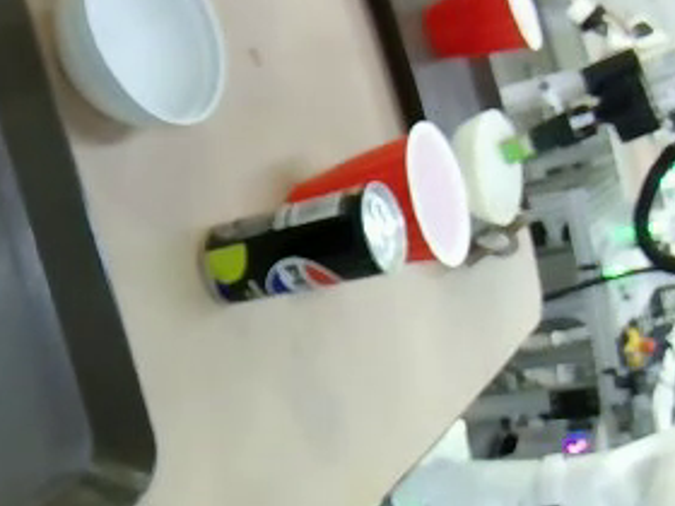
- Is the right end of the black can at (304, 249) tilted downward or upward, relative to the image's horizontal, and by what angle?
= upward by 13°
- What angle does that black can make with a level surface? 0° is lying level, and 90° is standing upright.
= 89°
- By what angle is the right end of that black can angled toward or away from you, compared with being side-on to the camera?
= toward me by 30°
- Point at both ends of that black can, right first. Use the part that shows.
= (405, 226) and (203, 271)
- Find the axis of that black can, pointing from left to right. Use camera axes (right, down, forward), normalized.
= [0.87, -0.19, -0.47]
